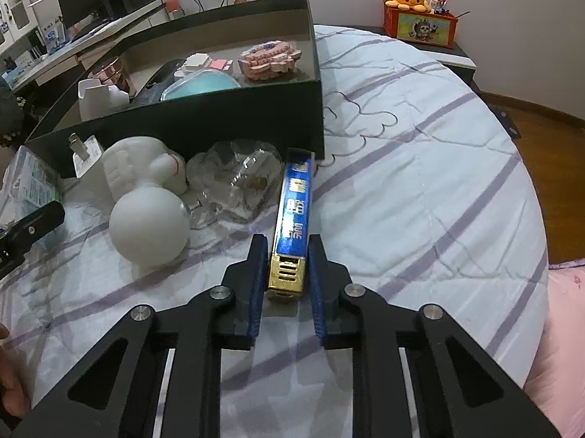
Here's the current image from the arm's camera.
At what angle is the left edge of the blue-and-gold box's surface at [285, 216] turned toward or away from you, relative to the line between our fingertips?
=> Toward by 7 deg
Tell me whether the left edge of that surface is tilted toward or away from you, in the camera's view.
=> Toward
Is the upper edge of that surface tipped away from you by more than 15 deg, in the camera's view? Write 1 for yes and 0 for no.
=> 1
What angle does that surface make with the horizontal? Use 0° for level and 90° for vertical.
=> 15 deg
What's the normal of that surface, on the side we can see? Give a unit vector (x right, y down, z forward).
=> [0.15, -0.50, -0.85]
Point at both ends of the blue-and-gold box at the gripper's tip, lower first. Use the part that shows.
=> [284, 299] and [301, 149]
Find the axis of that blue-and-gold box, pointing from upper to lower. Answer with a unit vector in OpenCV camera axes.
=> [-0.10, 0.85, -0.51]
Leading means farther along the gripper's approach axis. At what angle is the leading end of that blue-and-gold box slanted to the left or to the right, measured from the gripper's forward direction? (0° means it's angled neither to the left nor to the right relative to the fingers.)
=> Right by 8 deg
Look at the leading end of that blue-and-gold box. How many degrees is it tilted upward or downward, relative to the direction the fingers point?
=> Up by 36 deg
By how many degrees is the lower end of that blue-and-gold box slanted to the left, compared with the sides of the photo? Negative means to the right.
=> 6
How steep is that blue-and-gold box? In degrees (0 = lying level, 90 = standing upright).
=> 1 deg
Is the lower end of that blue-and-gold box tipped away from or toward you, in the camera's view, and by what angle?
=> Toward by 32 deg
